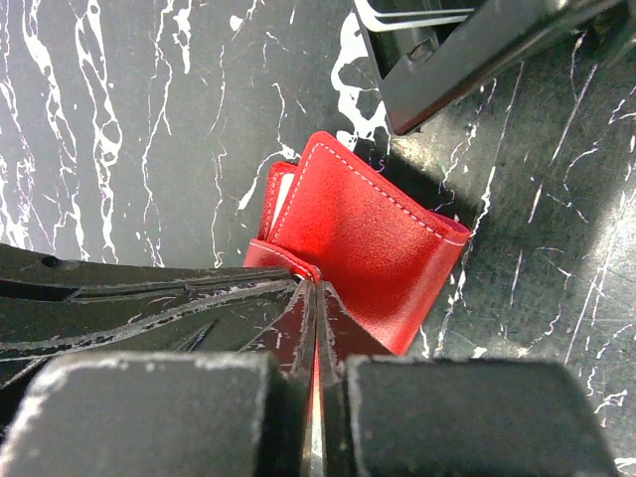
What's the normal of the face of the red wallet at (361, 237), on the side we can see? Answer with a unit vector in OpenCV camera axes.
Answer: (-0.57, 0.24, -0.78)
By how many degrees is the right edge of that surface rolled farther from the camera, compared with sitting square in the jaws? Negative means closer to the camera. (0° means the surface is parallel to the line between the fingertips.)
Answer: -34
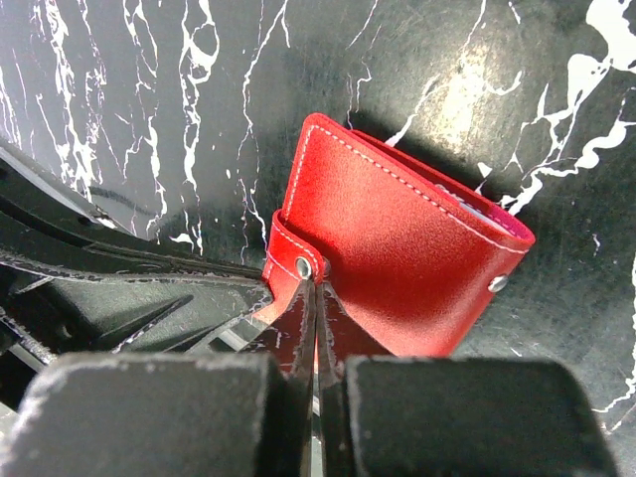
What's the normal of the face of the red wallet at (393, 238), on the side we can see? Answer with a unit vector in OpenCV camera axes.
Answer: (-0.62, 0.32, -0.72)
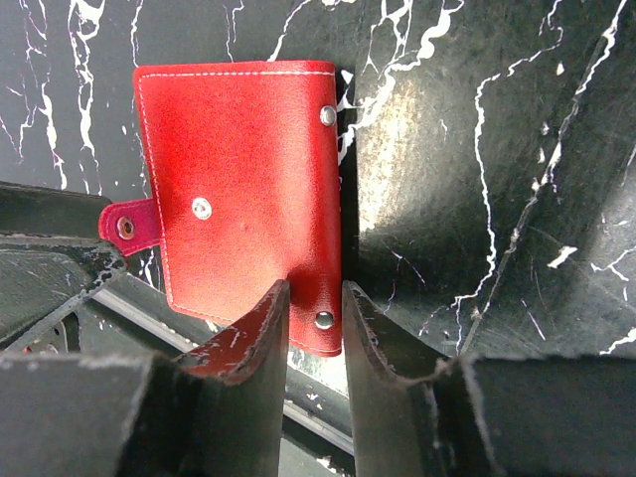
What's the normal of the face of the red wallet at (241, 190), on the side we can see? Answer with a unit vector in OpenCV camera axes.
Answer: (-0.41, 0.32, -0.85)
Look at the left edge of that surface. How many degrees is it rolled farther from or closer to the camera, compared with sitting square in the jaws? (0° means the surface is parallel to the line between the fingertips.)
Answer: Farther from the camera by 23 degrees
